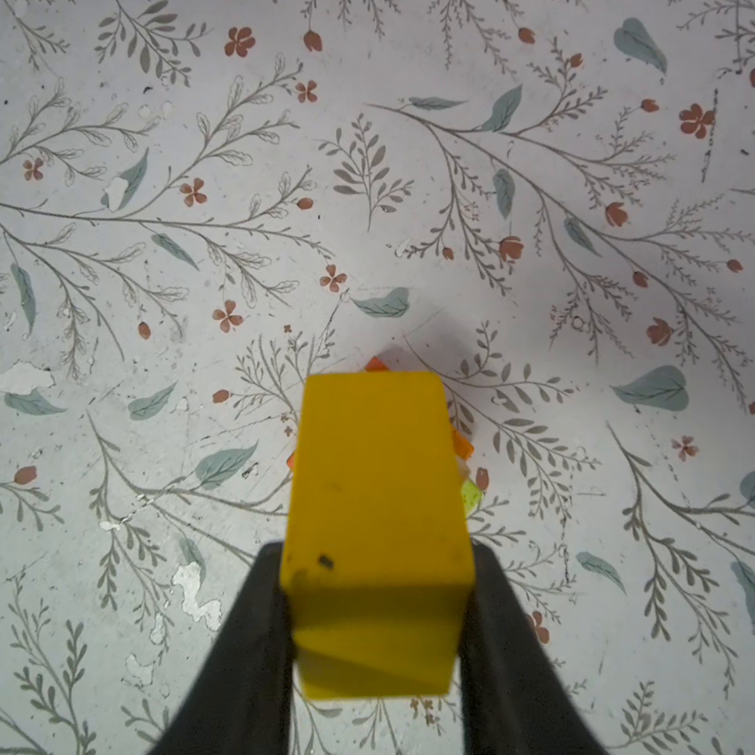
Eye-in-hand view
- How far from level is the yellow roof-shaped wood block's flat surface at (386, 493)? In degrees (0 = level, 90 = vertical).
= 47 degrees
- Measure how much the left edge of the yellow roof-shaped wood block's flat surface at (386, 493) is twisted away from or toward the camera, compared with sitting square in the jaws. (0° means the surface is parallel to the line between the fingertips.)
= Away by 1 degree
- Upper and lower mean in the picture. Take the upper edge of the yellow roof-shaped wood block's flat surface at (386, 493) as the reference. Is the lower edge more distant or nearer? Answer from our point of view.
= Nearer
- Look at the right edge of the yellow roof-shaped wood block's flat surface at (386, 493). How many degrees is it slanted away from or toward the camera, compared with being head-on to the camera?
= 0 degrees
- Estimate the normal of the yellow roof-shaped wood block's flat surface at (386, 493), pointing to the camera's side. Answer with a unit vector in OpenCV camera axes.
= x=-0.02, y=-0.71, z=-0.70
